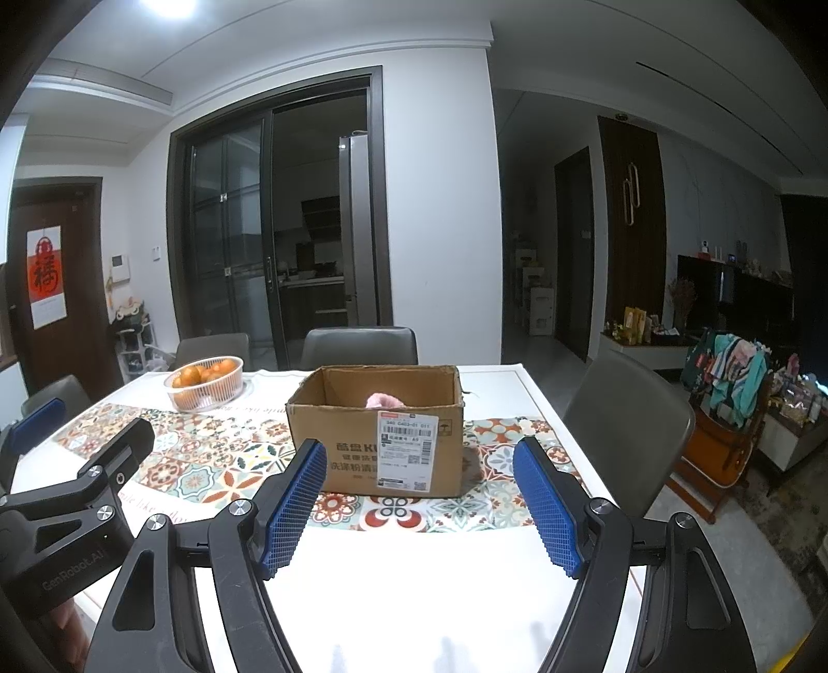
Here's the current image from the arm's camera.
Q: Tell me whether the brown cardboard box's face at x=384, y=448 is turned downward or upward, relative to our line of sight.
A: downward
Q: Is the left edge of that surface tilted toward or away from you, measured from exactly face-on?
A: away from me
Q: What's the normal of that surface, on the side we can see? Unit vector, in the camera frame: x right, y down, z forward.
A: [-0.08, 0.27, -0.96]
